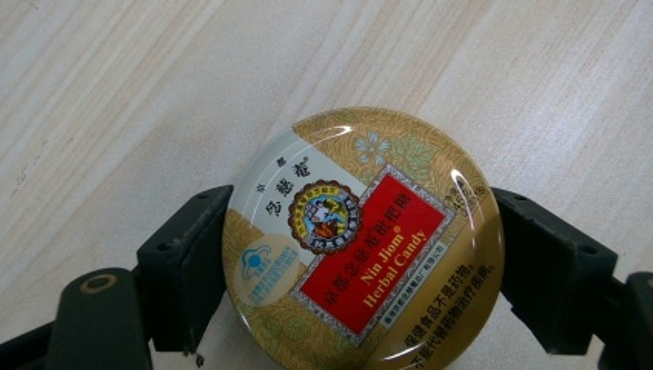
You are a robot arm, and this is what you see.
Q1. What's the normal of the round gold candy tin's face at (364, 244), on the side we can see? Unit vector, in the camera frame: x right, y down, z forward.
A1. x=-0.01, y=-0.09, z=-1.00

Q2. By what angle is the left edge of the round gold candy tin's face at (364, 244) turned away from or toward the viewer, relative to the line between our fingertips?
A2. 1 degree away

